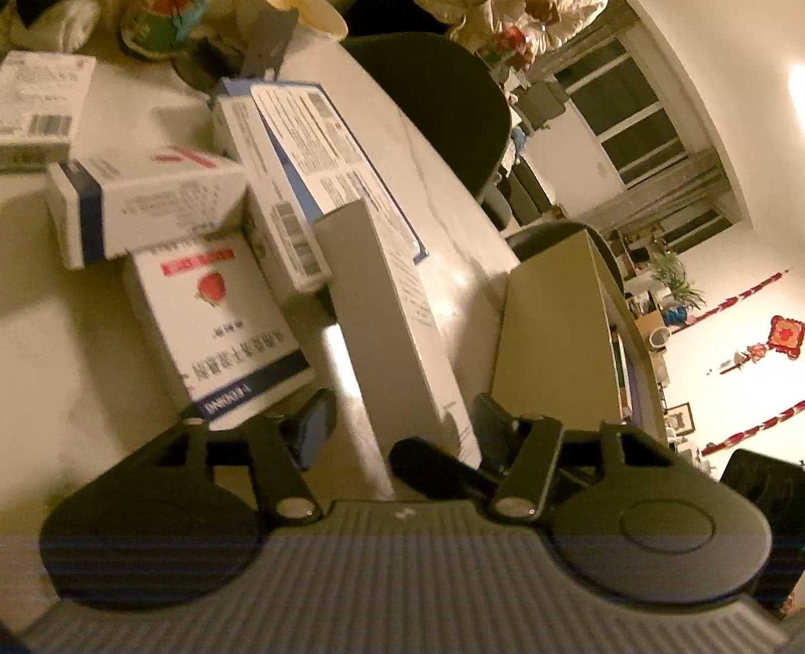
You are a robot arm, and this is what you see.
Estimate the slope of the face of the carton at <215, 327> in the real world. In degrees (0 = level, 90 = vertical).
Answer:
0°
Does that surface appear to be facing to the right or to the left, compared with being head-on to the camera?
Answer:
To the right
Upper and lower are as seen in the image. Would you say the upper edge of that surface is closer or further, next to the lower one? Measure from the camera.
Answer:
Further
